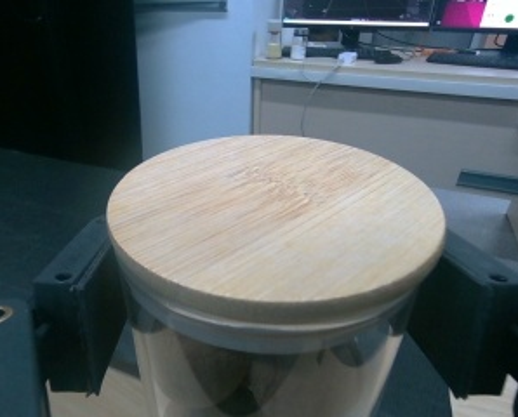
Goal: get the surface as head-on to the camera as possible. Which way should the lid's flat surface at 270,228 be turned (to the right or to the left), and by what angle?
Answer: turn it 5° to the left
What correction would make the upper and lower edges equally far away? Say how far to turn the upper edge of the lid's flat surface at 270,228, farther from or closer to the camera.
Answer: turn it 53° closer to the camera
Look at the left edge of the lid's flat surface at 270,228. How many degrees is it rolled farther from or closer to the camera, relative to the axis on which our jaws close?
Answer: 1° farther from the camera
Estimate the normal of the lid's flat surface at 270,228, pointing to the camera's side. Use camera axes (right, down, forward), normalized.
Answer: x=0.04, y=-0.83, z=-0.56
